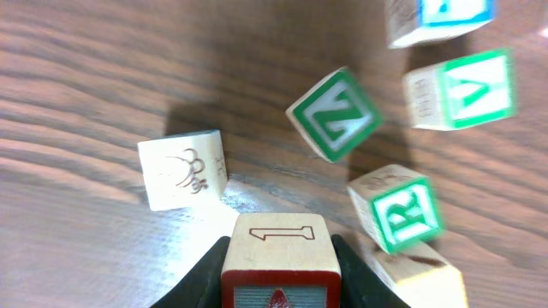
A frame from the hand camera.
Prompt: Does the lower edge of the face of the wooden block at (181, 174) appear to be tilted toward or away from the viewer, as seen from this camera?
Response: Away from the viewer.

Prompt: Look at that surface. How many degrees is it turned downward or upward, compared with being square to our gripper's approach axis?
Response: 18° upward.

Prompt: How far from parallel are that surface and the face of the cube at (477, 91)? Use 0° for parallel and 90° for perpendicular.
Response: 1°.

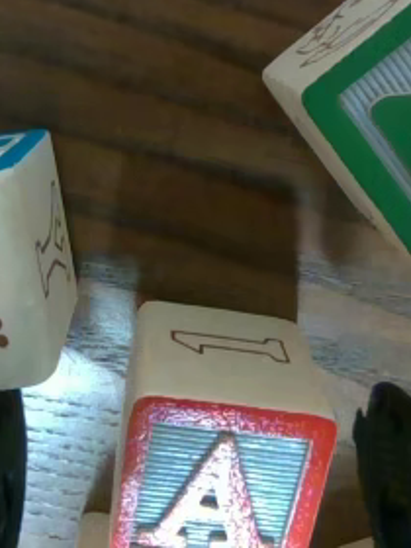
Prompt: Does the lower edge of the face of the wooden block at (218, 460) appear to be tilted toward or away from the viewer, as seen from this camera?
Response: Away from the viewer.

